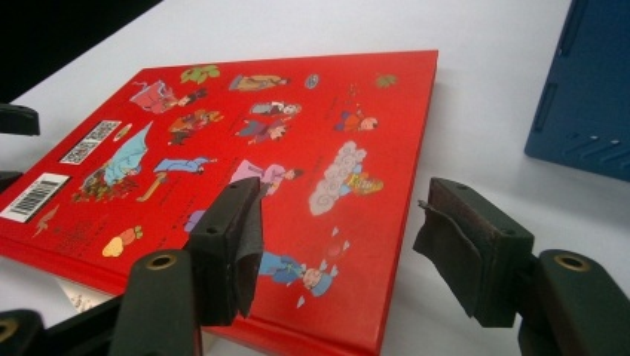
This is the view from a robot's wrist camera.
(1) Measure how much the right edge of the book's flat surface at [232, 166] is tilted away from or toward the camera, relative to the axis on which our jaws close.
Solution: toward the camera by 14 degrees
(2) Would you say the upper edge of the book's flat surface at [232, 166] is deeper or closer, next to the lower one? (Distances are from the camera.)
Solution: deeper
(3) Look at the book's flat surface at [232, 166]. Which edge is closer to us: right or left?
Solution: the right edge
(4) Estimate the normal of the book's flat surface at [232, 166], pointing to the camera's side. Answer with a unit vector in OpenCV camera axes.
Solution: [-0.24, -0.65, -0.72]
